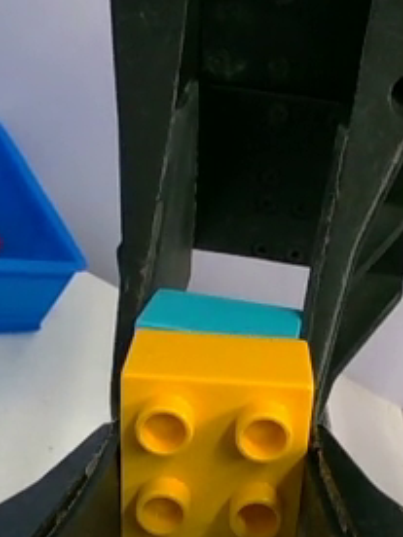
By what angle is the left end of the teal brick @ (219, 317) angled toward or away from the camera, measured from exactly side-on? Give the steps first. Ends: left (136, 308); right (301, 325)
Axis, right to left (right, down, forward): [-0.99, -0.10, 0.02]
Result: 0 deg
